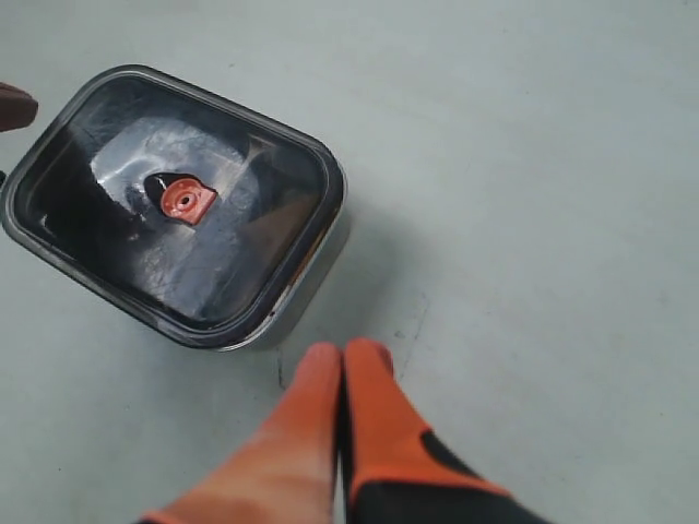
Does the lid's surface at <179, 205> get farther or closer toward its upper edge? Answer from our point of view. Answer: Farther
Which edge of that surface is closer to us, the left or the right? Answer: Right
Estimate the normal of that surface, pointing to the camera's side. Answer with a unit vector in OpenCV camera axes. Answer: (-0.18, -0.34, -0.92)
